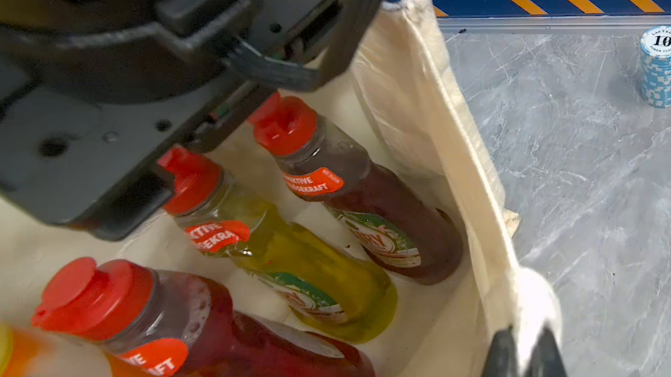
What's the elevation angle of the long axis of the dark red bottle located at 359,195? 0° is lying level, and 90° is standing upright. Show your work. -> Ends: upper 268,99; lower 443,284
Axis, lower to upper (right, down, forward): x=-0.56, y=-0.58, z=-0.59
Up: x=-0.49, y=-0.52, z=-0.69
Result: 82°
